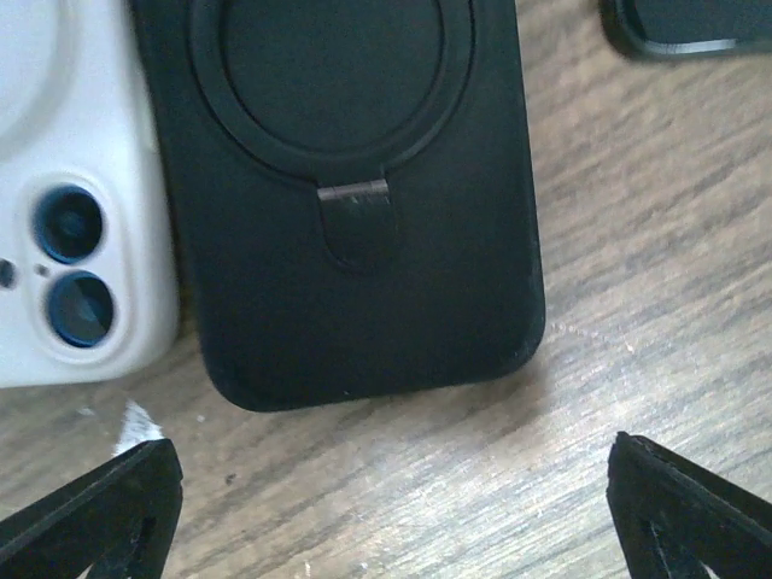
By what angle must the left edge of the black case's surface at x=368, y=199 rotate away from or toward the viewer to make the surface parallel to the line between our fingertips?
Turn it away from the viewer by 1°
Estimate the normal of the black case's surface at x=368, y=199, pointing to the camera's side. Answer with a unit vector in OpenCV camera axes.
(0.01, 0.13, -0.99)
